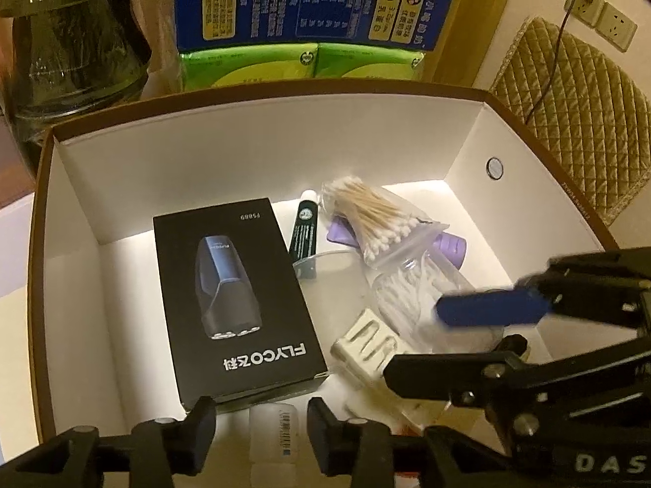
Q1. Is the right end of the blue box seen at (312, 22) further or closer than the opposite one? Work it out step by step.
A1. Ends: right (448, 35); left (175, 35)
Axis, left to right (right, down, forward): [0.91, -0.22, 0.36]
Result: further

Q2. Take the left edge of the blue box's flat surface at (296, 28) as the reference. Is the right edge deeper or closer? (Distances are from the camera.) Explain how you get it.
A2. Normal (right, down, forward): [0.39, 0.78, -0.50]
Result: deeper

